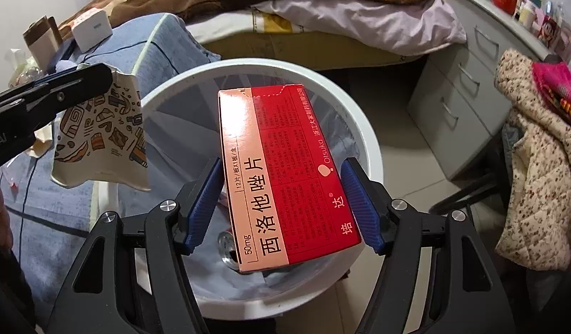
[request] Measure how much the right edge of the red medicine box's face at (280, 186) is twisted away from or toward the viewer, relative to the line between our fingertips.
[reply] 5 deg away from the viewer
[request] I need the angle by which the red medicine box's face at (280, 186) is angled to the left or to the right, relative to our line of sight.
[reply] 6 deg to the right
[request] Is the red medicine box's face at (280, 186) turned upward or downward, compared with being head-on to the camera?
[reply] upward
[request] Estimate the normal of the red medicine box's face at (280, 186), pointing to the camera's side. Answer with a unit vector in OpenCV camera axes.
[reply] x=0.12, y=-0.42, z=-0.90
